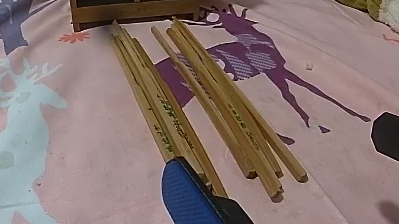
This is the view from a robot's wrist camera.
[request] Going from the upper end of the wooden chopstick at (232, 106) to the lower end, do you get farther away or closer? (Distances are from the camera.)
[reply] closer
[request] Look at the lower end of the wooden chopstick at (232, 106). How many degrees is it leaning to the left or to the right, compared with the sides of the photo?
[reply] right by 33°
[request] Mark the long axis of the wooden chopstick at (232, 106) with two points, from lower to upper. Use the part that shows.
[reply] (285, 194) and (172, 21)
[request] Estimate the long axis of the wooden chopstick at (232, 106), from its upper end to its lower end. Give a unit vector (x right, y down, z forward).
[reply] [0.36, 0.62, -0.70]
